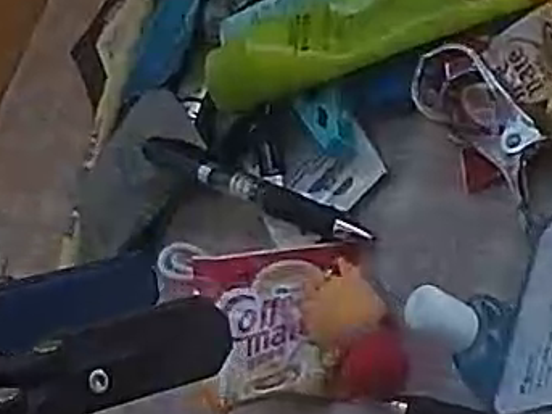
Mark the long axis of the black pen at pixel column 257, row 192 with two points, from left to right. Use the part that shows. column 144, row 142 and column 373, row 240
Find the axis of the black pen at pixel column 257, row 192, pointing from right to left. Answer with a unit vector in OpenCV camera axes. [-0.68, -0.27, 0.68]
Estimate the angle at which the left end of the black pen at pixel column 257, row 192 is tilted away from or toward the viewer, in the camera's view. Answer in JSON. {"direction": "away", "degrees": 45}
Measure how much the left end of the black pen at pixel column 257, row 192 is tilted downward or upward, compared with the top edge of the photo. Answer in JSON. {"direction": "up", "degrees": 23}
